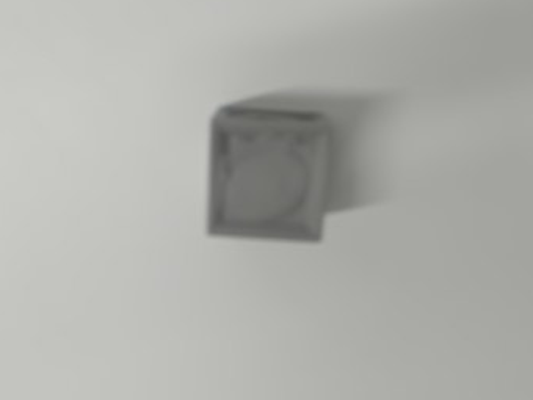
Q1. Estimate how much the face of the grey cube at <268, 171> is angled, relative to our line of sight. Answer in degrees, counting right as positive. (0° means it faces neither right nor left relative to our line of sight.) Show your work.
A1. Normal (right, down, forward): [0.00, 0.17, -0.99]
Result: 0

